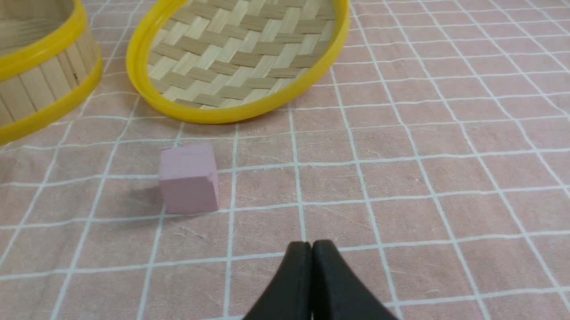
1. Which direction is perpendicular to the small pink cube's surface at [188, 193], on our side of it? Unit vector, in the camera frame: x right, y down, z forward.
[0.10, 0.63, -0.77]
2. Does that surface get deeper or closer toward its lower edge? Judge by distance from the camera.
Deeper.
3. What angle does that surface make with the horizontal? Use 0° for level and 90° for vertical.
88°.
